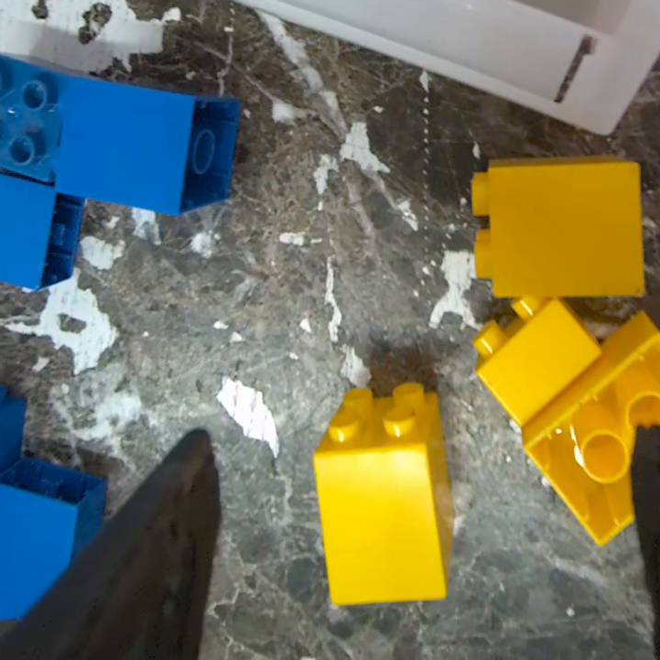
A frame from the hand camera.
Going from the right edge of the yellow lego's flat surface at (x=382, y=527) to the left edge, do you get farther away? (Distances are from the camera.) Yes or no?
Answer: yes
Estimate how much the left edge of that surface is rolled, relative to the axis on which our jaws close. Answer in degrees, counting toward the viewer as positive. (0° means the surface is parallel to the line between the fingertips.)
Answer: -8
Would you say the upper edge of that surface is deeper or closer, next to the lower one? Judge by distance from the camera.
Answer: closer
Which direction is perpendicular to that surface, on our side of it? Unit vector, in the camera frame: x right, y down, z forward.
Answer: [-0.26, 0.29, -0.92]
